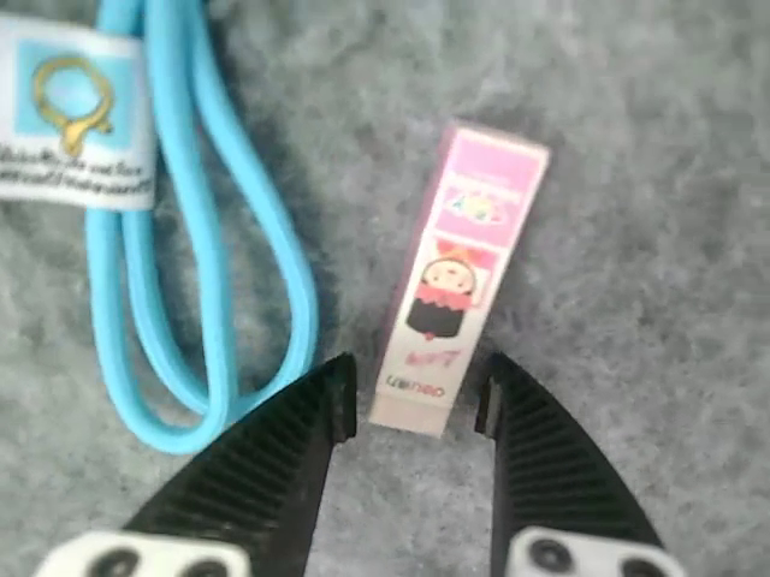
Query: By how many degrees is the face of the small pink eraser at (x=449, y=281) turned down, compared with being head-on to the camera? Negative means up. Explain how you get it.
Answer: Normal (right, down, forward): x=-0.01, y=0.40, z=-0.92
Result: 23
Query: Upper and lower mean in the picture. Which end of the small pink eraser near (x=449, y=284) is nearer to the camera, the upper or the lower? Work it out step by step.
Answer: Ends: upper (x=504, y=132); lower (x=395, y=431)
Axis, lower to upper (right, down, forward): x=0.27, y=-0.88, z=-0.39
Result: The upper end.
